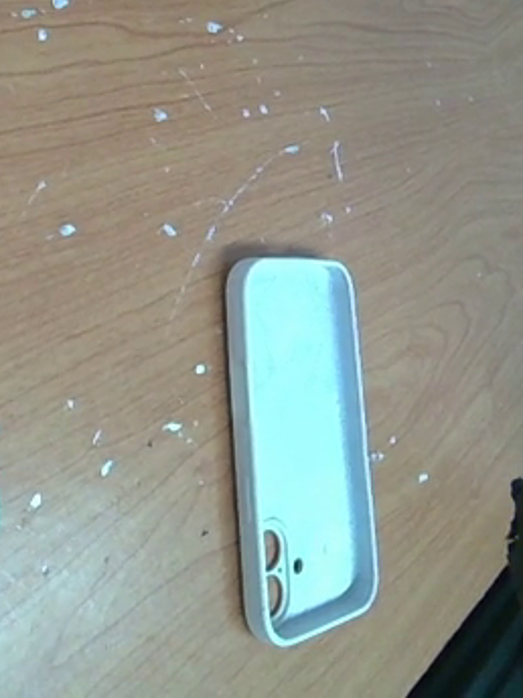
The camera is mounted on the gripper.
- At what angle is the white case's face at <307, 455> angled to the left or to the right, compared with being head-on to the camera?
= 51° right
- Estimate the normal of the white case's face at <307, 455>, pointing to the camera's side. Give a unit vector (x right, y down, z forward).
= (0.74, -0.01, -0.67)
